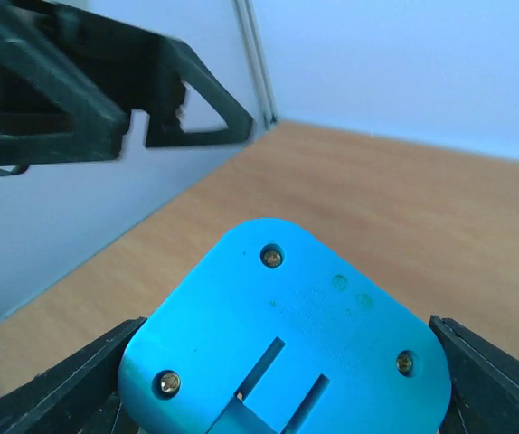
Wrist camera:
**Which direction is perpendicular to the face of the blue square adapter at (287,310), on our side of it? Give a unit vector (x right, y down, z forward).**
(0.00, -0.43, -0.90)

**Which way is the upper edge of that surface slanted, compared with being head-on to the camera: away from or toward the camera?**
away from the camera

